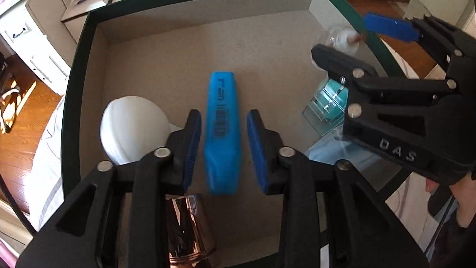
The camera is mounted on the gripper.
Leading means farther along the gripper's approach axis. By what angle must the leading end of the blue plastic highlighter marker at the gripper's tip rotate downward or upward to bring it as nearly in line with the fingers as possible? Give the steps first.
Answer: Ends: upper (221,71); lower (222,195)
Axis, lower to upper (right, down, forward): x=-0.05, y=-0.93, z=0.37
Fingers: x=-0.08, y=-0.58, z=0.81
Result: Turn it 33° down
